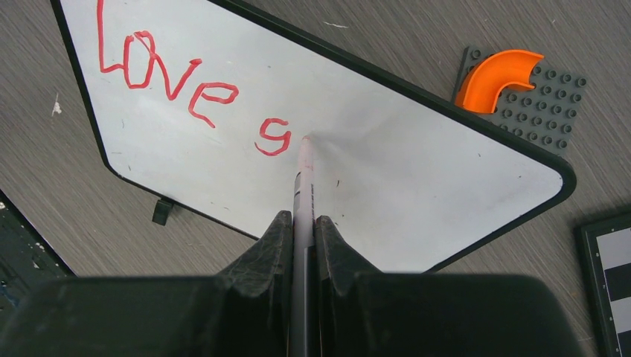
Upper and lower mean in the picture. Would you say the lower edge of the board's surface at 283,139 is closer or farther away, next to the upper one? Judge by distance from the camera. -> Farther away.
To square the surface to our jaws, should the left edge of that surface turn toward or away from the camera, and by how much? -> Turn it 16° toward the camera.
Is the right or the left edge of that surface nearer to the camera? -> Right.
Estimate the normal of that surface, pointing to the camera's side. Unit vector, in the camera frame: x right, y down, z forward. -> x=-0.26, y=0.70, z=-0.66
